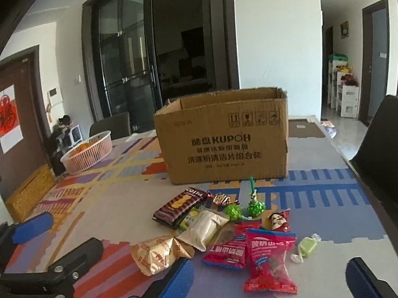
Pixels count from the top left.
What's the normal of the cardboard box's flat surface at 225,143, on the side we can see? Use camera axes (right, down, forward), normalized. (-0.26, 0.44, -0.86)
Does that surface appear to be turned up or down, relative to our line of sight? down
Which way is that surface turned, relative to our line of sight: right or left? left
